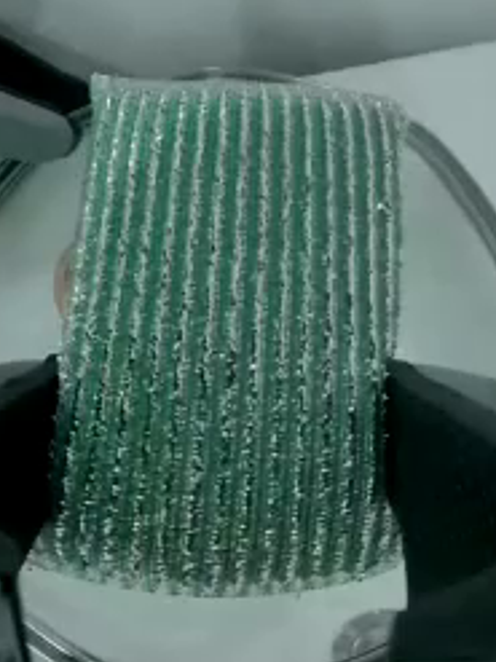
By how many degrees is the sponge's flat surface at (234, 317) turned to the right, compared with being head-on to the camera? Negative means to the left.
7
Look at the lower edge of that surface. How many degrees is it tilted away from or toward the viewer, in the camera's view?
2° away
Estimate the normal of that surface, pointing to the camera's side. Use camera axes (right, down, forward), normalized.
x=0.15, y=0.06, z=-0.99
